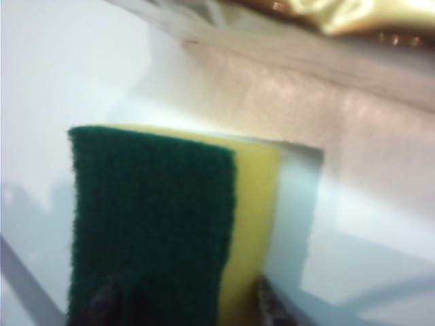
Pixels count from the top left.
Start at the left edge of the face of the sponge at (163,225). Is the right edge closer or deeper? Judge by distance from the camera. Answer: Closer.
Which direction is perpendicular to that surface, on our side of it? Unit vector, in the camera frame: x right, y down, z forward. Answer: x=-0.49, y=0.06, z=-0.87
